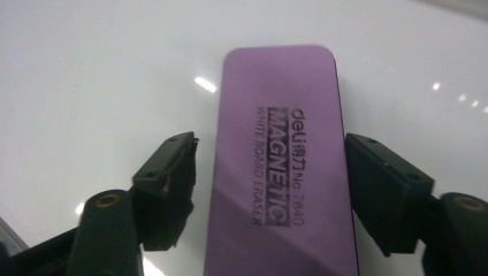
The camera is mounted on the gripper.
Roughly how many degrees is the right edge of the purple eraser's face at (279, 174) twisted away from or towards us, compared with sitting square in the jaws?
6 degrees towards
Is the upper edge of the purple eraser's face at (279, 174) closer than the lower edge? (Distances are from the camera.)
no
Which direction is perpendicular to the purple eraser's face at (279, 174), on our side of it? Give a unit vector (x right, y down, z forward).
x=-0.10, y=-0.33, z=-0.94
